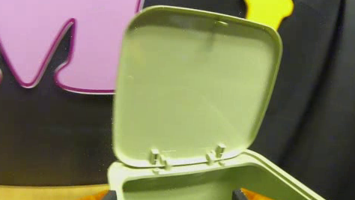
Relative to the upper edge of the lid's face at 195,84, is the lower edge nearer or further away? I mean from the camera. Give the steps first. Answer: Normal (right, down, forward): (0.41, 0.40, -0.82)
Result: further away
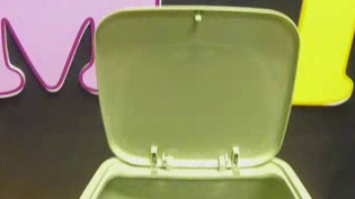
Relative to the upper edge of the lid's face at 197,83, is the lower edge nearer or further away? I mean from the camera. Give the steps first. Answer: Normal (right, down, forward): (-0.02, 0.42, -0.91)
Result: further away
